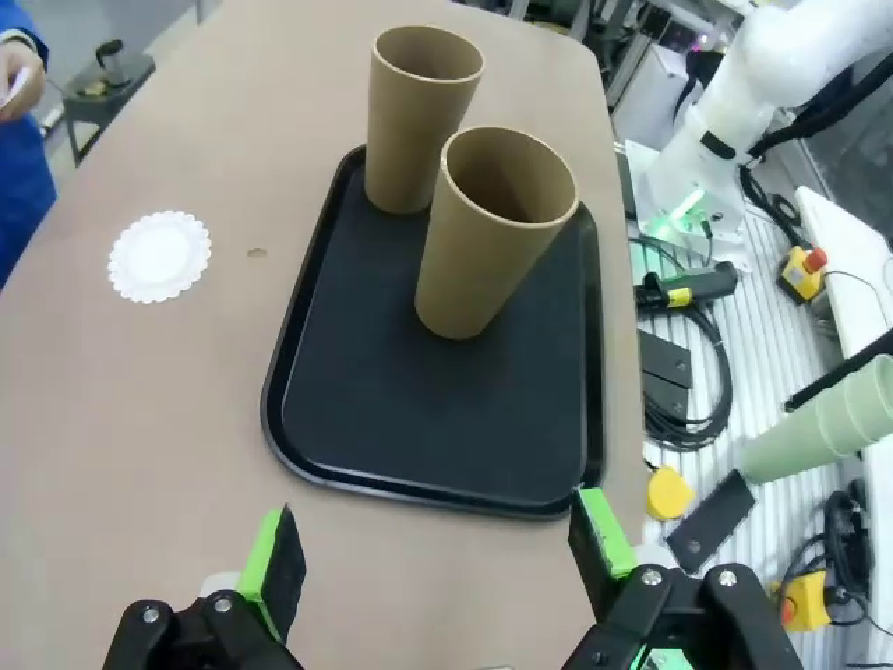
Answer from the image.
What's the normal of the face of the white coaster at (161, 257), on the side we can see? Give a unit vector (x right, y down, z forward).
(0.22, -0.47, -0.86)
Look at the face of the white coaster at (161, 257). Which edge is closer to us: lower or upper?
the lower edge
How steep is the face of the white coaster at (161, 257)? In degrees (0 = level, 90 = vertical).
0 deg
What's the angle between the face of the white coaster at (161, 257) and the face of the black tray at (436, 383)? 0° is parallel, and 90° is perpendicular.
1 deg
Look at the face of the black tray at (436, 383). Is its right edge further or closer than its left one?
further
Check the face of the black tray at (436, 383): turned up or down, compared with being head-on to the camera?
up
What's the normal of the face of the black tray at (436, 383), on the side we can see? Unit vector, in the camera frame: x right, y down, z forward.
(0.22, -0.48, -0.85)
